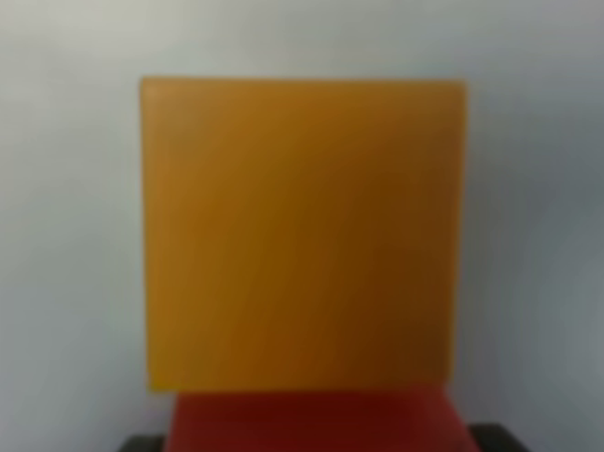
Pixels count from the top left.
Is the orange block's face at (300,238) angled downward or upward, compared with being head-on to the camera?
down
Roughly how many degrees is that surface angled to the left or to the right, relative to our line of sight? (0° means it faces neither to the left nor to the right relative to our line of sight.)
6° right
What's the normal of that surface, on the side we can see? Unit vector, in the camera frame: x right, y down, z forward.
x=0.11, y=0.16, z=-0.98
